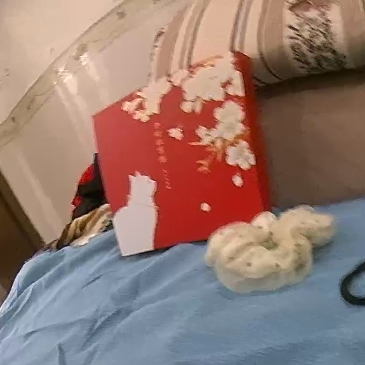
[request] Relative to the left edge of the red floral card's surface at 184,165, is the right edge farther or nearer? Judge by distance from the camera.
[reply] nearer
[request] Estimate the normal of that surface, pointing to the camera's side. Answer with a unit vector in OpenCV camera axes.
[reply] x=-0.53, y=0.10, z=-0.84
